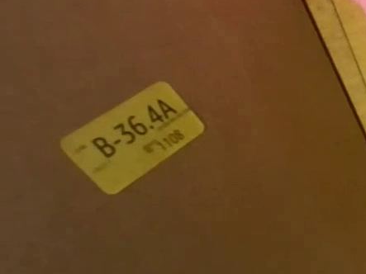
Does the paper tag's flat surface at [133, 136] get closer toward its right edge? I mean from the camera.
no
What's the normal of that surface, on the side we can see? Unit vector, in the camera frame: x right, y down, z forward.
(0.41, -0.22, -0.89)
